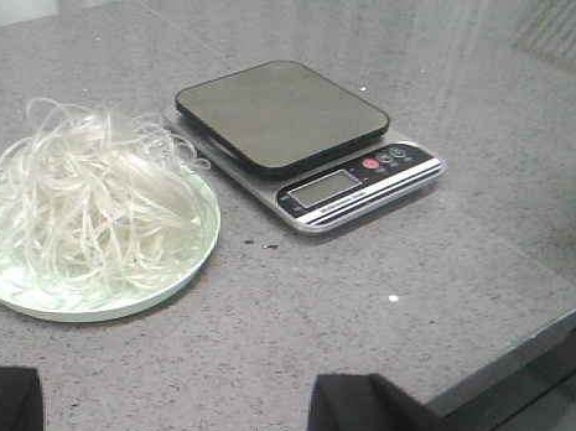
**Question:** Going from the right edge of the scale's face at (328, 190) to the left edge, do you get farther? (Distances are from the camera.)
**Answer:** no

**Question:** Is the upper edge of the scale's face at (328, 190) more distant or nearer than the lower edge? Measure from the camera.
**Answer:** more distant

